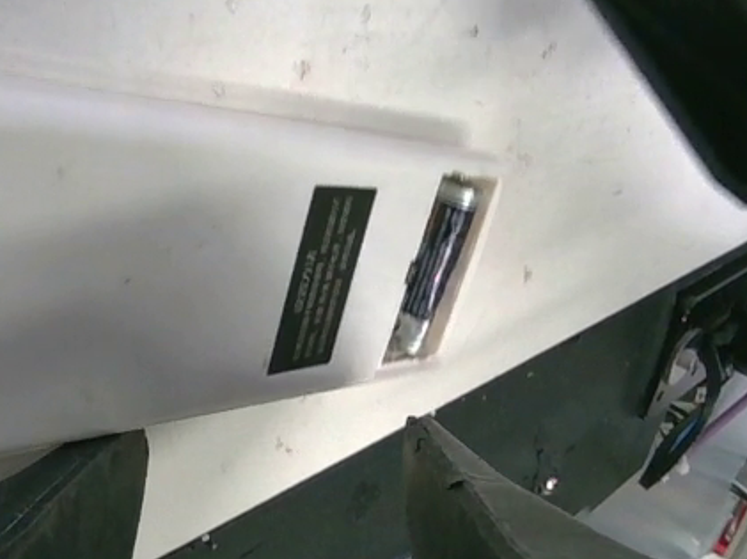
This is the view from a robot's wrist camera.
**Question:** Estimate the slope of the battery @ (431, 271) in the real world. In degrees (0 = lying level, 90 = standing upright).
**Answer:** 2°

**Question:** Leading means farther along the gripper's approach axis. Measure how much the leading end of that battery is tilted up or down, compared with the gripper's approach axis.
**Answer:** up by 63°

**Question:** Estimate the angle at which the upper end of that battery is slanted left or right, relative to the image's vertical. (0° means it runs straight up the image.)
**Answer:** right by 20°

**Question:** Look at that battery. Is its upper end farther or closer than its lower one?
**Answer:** closer

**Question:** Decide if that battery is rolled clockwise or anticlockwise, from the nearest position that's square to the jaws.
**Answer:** clockwise

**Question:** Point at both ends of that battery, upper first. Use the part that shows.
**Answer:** (464, 179) and (398, 360)

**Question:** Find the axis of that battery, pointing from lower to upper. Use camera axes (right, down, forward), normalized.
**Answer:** x=0.30, y=-0.91, z=-0.29

